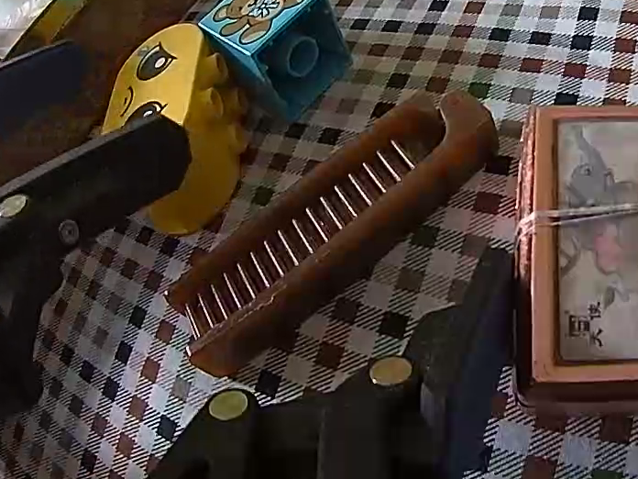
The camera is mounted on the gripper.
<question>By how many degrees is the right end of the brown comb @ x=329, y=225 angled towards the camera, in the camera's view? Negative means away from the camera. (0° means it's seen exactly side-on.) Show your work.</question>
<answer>Ends: right x=485, y=106; left x=182, y=349
Axis, left to right (right, down, forward): [0.79, -0.61, -0.05]
Result: 2</answer>
